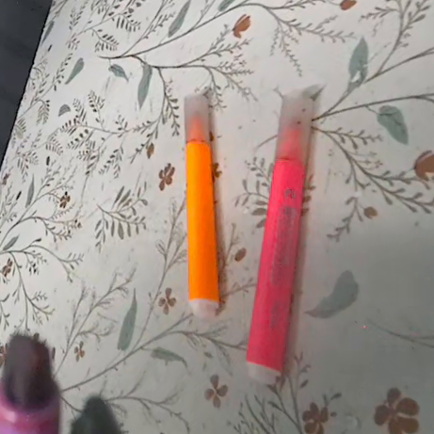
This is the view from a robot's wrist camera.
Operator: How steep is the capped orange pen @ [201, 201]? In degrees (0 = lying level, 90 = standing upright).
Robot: 0 deg
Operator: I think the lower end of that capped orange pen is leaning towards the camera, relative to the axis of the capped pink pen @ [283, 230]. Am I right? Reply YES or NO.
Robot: YES
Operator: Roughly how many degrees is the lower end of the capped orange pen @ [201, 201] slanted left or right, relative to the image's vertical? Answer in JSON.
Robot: {"direction": "right", "degrees": 3}
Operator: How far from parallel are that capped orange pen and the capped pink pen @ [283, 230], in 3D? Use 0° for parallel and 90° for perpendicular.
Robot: 18 deg
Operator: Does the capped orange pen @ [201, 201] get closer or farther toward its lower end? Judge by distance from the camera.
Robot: closer
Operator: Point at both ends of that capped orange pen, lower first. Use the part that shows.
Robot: [206, 315] and [196, 94]
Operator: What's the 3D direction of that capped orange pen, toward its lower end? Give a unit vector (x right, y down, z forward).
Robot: [0.03, 0.88, -0.48]
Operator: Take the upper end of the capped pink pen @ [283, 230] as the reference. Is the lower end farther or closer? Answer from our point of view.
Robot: closer
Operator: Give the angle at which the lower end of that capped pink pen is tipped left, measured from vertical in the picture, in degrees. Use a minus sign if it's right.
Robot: 7
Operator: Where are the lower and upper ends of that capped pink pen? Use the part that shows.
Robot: [265, 377] and [300, 92]
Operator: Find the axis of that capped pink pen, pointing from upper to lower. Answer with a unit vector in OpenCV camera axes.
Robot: [-0.19, 0.94, -0.27]
